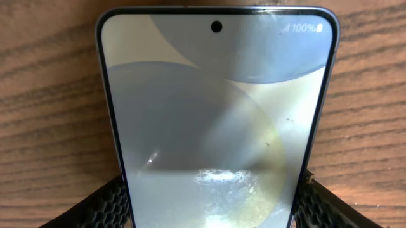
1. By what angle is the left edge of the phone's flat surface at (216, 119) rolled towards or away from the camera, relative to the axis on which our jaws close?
0 degrees
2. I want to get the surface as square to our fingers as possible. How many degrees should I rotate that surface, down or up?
0 degrees
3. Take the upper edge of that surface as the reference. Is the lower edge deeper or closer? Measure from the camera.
Deeper
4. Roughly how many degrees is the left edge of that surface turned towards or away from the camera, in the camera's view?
3 degrees towards
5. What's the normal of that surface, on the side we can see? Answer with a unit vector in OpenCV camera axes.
x=-0.01, y=0.43, z=-0.90
